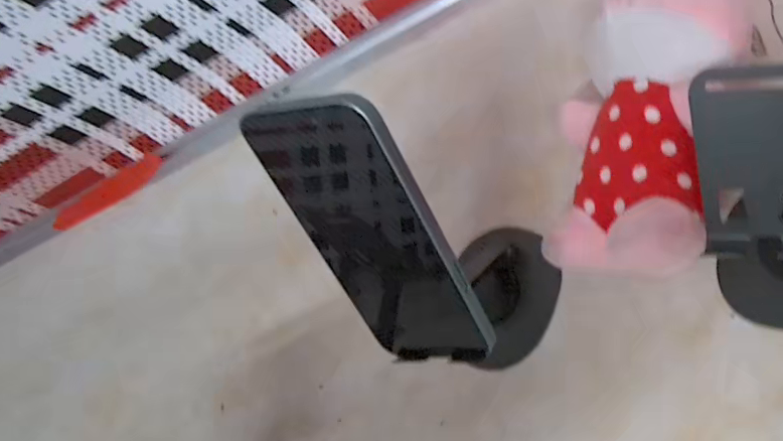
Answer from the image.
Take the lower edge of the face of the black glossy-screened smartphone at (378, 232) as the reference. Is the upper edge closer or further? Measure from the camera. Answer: Closer
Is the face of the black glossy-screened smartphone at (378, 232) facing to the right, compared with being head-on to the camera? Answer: No
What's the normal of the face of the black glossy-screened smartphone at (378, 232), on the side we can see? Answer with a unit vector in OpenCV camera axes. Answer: [-0.51, 0.62, -0.60]
